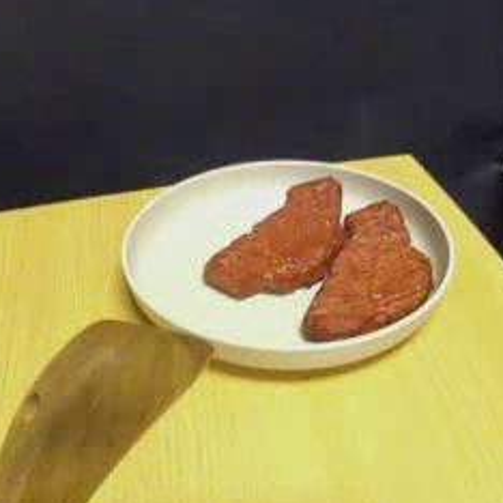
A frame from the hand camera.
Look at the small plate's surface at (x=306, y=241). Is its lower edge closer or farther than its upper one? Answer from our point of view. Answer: Closer
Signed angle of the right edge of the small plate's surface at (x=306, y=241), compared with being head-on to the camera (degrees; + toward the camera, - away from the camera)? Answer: 5
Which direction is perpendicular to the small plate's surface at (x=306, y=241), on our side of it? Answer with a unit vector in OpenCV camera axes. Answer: [-0.10, -0.79, -0.60]
